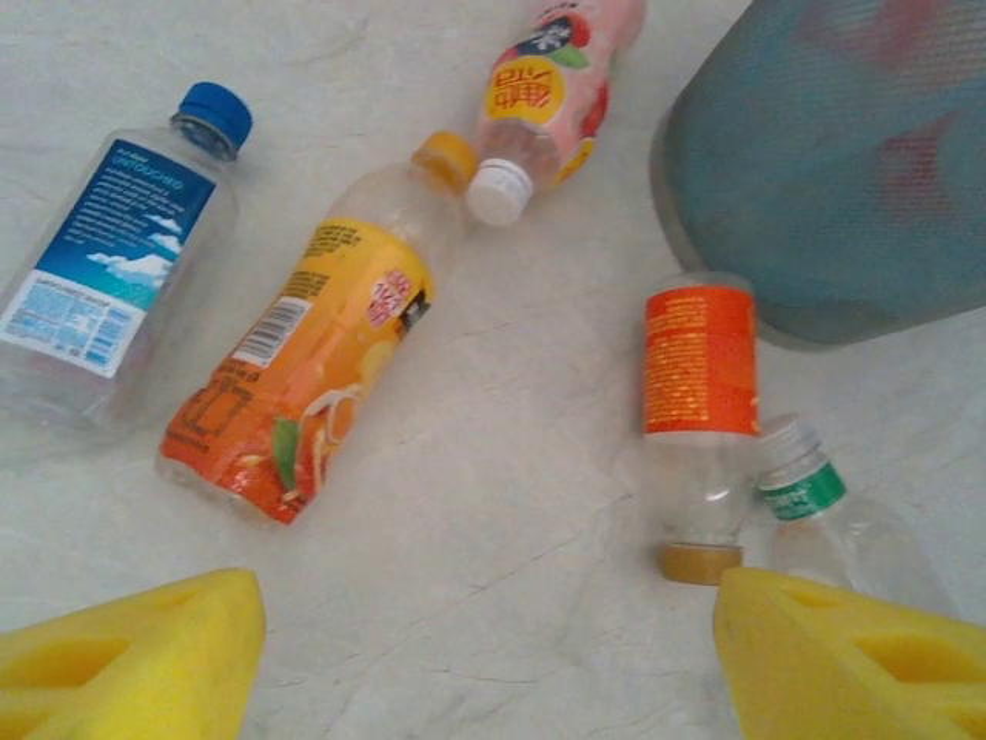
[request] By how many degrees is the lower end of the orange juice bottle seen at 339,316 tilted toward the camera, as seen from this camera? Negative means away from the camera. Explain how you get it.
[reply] Ends: lower 217,505; upper 457,134
Axis, upper to lower (right, down, forward): x=-0.39, y=0.81, z=-0.45
Result: 27
